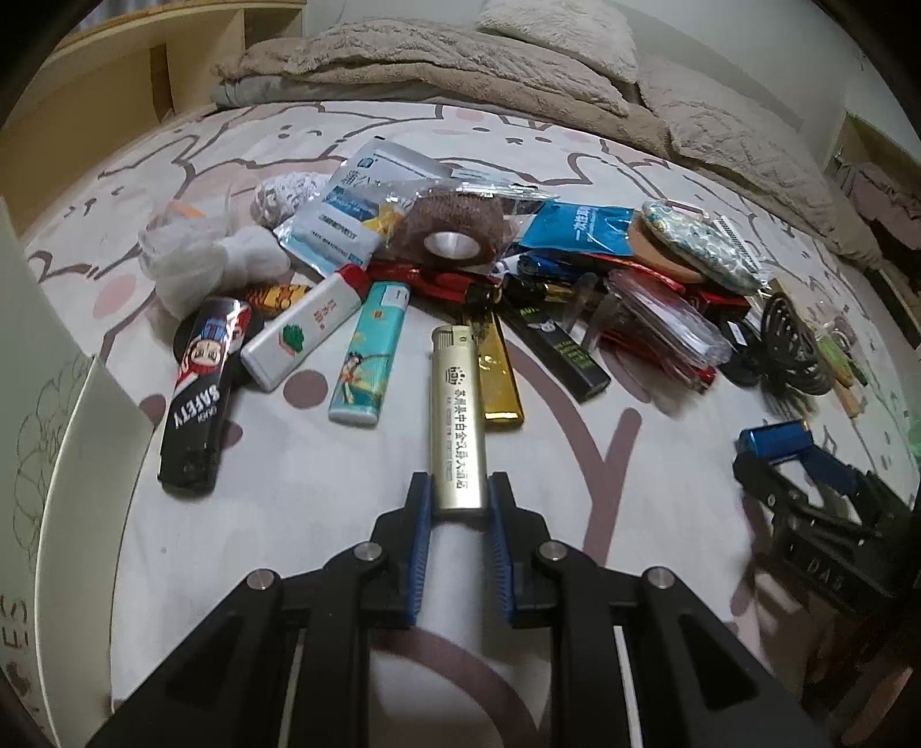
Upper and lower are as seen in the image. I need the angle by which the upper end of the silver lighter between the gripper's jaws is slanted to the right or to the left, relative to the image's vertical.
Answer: 3° left
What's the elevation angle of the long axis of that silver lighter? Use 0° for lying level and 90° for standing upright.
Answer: 1°
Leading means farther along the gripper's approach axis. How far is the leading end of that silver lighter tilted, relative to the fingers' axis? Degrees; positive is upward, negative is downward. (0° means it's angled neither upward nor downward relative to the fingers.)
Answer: 41
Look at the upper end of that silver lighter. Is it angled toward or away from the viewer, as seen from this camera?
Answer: away
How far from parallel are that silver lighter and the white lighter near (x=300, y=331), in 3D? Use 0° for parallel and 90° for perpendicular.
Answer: 28°
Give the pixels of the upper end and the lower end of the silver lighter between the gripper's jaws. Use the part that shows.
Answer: (x=452, y=324) and (x=462, y=519)
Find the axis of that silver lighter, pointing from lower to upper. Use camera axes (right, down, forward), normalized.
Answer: (-0.05, -0.79, 0.61)
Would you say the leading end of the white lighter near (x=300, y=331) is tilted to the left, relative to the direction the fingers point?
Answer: no
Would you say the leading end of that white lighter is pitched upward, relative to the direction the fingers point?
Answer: yes
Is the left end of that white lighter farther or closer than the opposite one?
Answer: closer
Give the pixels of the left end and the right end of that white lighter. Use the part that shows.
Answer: (x=253, y=380) and (x=351, y=285)
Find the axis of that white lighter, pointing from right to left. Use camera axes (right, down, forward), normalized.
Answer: (-0.43, 0.68, -0.60)
